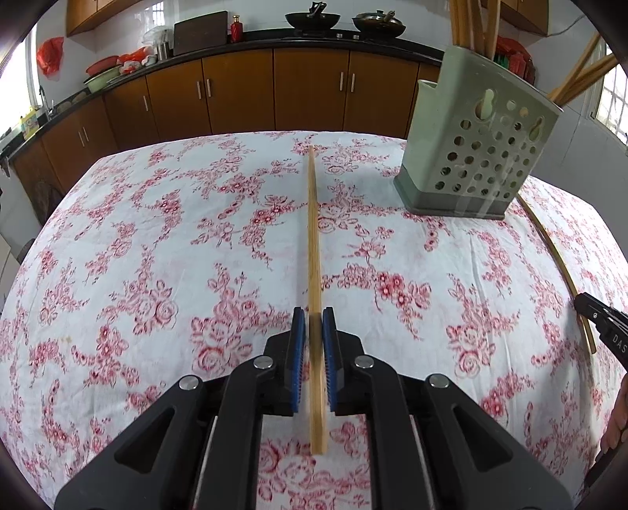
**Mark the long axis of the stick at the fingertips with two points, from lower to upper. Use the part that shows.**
(318, 454) and (311, 146)

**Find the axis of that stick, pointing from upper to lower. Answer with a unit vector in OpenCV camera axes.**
x=0.02, y=0.76, z=-0.65

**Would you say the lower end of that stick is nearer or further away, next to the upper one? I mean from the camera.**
nearer

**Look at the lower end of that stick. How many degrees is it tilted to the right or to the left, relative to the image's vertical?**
right by 1°

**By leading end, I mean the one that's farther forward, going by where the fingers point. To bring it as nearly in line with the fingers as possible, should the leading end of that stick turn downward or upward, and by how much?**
turn it down by 34°

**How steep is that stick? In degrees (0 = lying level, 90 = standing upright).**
2°

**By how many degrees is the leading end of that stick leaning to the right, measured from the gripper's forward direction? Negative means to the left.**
-1

